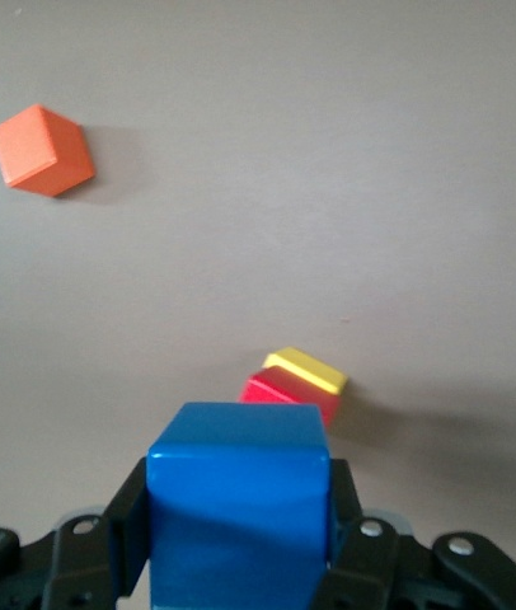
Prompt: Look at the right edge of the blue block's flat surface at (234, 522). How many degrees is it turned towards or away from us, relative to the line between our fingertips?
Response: towards by 4°

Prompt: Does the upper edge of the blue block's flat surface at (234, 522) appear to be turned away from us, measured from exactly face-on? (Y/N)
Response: N

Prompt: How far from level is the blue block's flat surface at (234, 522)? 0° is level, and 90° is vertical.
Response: 12°

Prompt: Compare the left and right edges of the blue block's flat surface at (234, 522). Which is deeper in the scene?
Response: left

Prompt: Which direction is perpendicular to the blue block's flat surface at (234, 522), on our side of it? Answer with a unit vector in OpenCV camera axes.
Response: x=-0.11, y=0.08, z=-0.99

